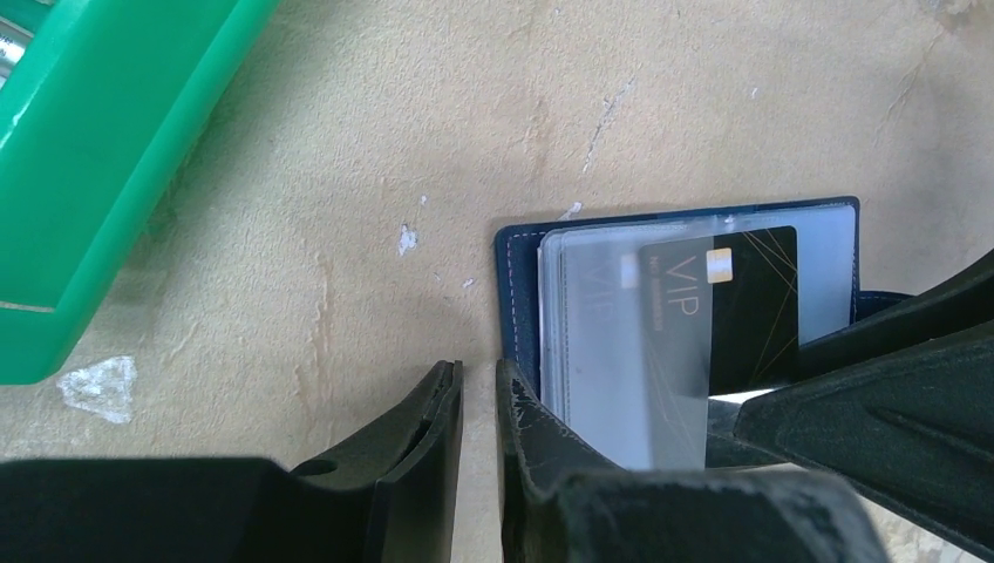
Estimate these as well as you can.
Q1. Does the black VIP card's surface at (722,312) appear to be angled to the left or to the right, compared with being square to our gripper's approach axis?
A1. right

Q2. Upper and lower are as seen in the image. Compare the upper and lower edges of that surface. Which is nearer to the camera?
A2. upper

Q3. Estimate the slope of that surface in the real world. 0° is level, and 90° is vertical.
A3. 4 degrees

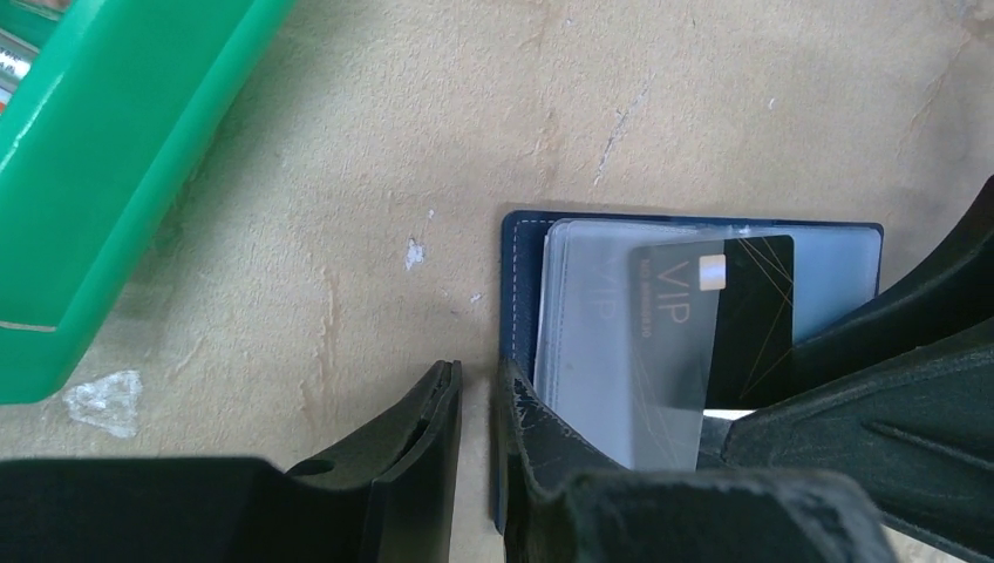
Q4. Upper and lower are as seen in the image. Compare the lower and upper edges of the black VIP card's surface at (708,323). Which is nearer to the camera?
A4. upper

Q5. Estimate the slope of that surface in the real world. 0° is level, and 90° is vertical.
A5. 11 degrees

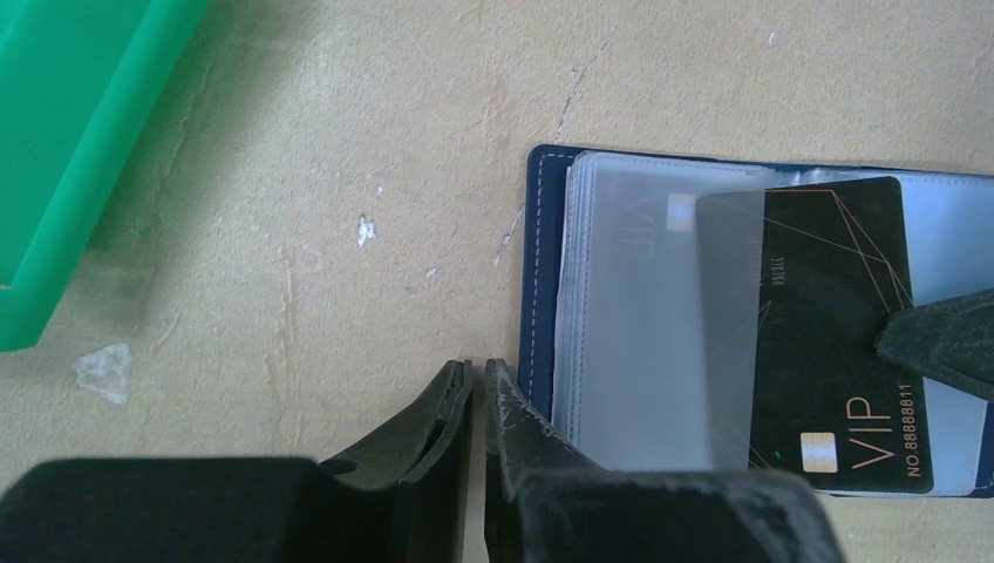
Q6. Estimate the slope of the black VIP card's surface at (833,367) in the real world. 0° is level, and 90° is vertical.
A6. 22 degrees

